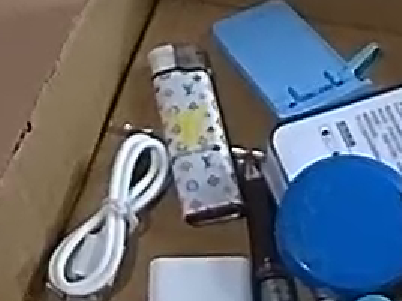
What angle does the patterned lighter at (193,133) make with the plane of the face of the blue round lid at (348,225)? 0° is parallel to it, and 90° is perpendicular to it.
6 deg
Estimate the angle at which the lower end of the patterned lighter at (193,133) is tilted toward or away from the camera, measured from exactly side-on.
Toward by 33 deg
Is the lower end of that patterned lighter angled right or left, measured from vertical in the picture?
Right
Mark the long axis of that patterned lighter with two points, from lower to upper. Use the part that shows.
(215,222) and (171,44)
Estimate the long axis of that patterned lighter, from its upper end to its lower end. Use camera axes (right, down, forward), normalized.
x=0.20, y=0.83, z=-0.52
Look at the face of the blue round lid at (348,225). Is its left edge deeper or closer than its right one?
Closer
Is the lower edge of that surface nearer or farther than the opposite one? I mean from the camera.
Nearer
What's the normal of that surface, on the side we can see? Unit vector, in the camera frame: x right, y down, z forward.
x=0.10, y=-0.45, z=-0.89
